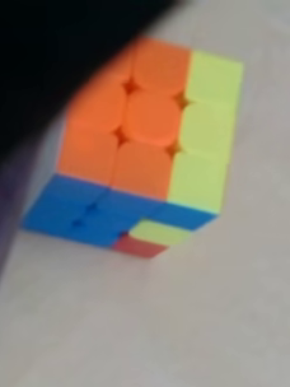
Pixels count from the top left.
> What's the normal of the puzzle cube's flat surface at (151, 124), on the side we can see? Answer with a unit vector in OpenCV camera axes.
(0.37, -0.30, -0.88)
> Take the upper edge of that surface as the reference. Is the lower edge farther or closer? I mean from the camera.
closer
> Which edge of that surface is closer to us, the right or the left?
left
